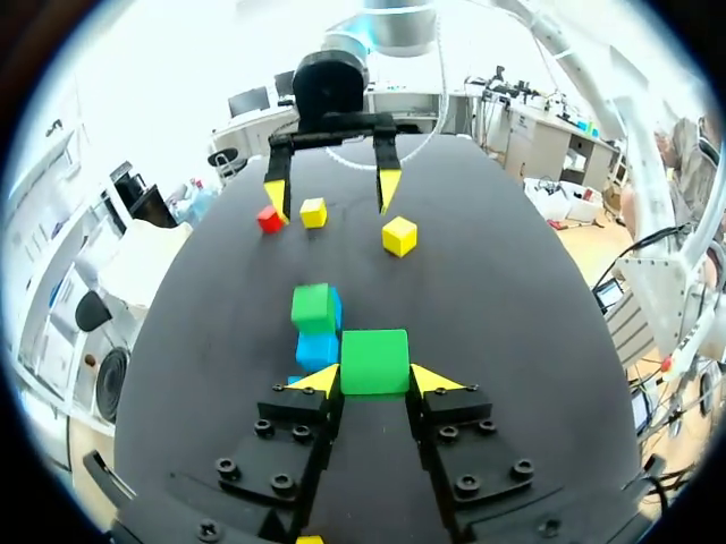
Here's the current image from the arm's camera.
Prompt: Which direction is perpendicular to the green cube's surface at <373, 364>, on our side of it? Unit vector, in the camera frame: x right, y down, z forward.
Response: [-0.06, -0.60, -0.80]

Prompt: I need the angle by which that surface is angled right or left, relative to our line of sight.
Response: 1° left

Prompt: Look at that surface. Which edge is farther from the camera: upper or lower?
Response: upper

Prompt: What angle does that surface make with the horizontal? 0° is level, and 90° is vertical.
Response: 6°

